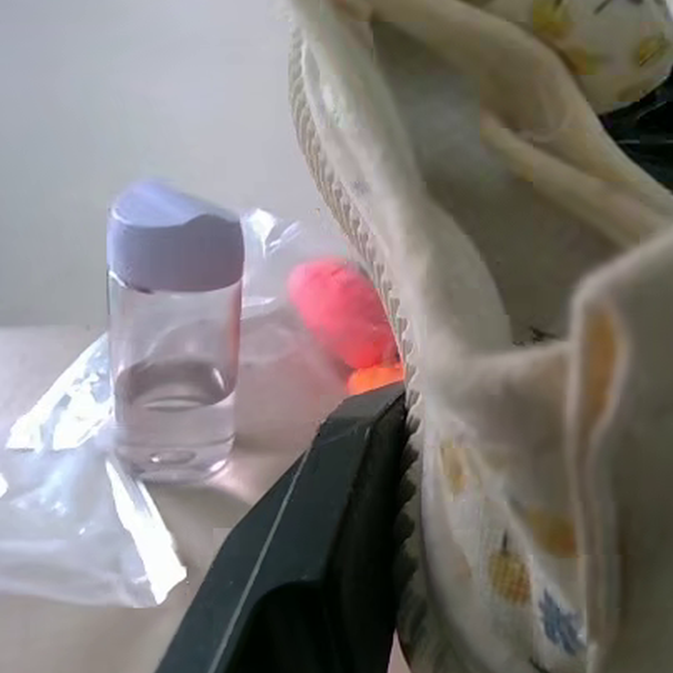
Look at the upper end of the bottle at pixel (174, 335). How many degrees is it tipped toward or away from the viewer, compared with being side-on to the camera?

20° toward

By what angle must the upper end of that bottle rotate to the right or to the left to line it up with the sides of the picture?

0°

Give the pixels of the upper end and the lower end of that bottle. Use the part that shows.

(173, 183) and (175, 483)

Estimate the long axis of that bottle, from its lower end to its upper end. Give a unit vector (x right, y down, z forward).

(0.08, -0.94, -0.32)

